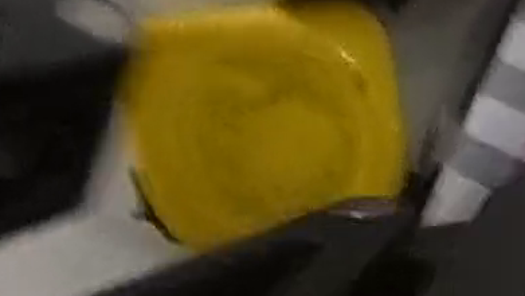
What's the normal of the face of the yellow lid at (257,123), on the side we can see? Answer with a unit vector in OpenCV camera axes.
x=0.05, y=0.04, z=-1.00
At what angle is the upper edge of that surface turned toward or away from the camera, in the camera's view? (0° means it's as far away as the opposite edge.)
toward by 1°
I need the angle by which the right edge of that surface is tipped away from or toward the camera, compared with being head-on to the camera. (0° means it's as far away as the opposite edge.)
away by 3°
